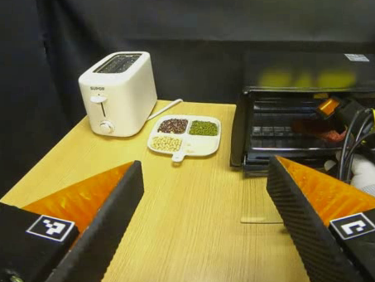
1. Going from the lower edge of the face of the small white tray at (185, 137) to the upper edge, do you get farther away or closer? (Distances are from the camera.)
farther away
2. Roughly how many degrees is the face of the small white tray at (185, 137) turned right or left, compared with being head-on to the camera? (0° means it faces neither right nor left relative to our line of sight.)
2° left
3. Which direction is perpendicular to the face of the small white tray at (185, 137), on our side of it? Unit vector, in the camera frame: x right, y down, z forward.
x=-0.02, y=-0.73, z=-0.68
